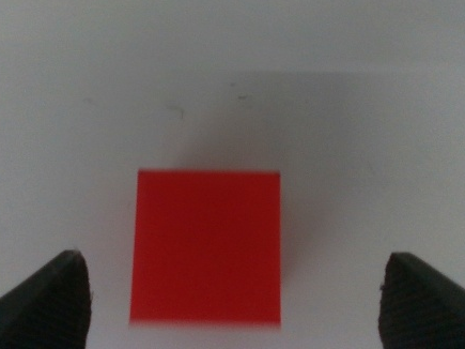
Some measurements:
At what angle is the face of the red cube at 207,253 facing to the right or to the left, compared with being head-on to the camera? 0°
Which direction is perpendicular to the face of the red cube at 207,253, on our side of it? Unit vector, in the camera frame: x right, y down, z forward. (0.04, -0.17, -0.98)
